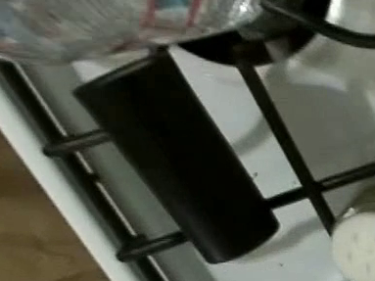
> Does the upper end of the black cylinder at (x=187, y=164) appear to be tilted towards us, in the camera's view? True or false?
True.
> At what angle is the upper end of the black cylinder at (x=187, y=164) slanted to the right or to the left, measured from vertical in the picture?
35 degrees left.
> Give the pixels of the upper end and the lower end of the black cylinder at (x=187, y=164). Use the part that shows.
(x=118, y=67) and (x=249, y=251)
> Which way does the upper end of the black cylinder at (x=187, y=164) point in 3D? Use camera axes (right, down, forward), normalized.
x=-0.49, y=-0.86, z=-0.16
